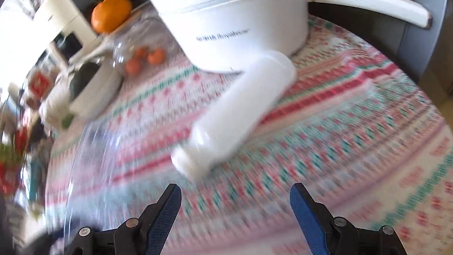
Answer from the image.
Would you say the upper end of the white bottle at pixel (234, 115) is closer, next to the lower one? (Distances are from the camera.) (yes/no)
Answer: no
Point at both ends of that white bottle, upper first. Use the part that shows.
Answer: (286, 56) and (184, 175)
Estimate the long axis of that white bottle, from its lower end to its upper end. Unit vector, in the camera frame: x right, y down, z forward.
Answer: [0.64, -0.76, 0.13]
